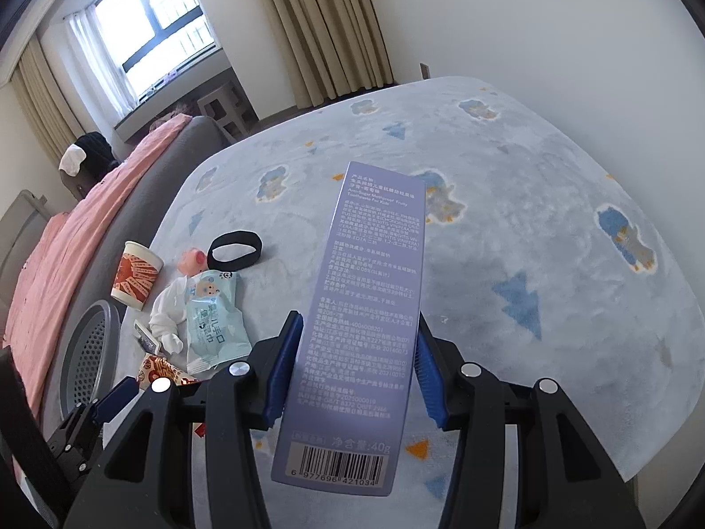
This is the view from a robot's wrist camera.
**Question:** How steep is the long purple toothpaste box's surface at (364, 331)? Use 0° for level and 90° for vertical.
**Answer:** 26 degrees

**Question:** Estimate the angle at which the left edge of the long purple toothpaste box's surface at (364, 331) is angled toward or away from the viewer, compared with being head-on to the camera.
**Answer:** 11 degrees toward

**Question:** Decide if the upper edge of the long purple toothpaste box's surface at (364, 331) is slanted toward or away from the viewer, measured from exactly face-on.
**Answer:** away

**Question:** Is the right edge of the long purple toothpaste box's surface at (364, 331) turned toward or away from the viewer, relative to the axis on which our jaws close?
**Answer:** away

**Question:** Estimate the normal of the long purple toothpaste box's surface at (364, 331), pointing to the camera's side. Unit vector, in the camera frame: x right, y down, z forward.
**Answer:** (0.15, -0.47, -0.87)

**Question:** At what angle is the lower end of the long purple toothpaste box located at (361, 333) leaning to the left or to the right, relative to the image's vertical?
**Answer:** 10 degrees left

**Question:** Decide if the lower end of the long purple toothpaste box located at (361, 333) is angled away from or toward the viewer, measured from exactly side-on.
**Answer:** toward

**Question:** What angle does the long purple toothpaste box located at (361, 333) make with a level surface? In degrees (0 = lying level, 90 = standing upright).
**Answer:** 4 degrees

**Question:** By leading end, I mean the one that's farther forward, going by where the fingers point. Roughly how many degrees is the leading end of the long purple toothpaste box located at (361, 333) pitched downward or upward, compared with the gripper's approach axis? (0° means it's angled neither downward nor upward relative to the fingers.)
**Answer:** 42 degrees up

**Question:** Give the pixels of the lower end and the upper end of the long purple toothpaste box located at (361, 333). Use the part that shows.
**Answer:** (331, 495) and (387, 166)

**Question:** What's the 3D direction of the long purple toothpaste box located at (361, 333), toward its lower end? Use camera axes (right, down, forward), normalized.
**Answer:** (-0.17, 0.85, -0.49)

